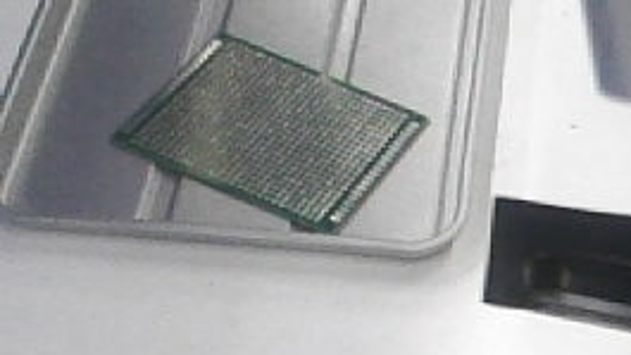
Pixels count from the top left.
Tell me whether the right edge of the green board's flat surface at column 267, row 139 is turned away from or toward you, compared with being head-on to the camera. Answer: toward
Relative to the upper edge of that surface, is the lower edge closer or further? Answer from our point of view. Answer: closer
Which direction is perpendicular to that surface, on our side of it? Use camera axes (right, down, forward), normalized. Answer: [-0.14, -0.70, -0.70]
